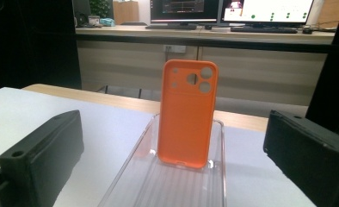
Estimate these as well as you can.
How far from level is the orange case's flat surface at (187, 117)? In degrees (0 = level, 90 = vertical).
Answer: 72 degrees.
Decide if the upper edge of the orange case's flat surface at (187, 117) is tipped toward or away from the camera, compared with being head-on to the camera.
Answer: Toward.
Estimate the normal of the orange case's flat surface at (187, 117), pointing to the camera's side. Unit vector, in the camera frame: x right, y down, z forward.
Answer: x=-0.19, y=0.15, z=-0.97
